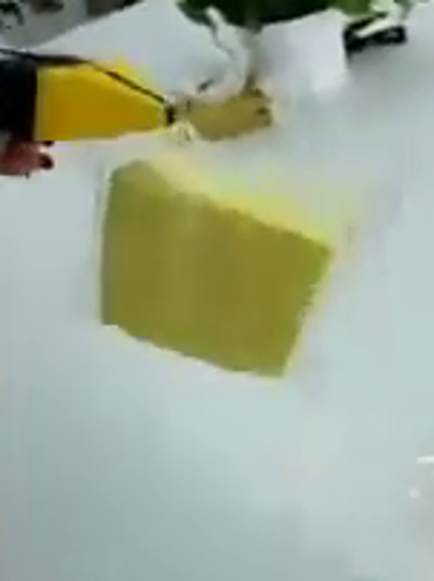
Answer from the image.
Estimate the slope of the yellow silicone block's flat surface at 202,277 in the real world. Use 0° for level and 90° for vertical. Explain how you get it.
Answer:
Normal (right, down, forward): [-0.30, 0.41, -0.86]
Up: [-0.27, -0.75, -0.60]
Result: 73 deg
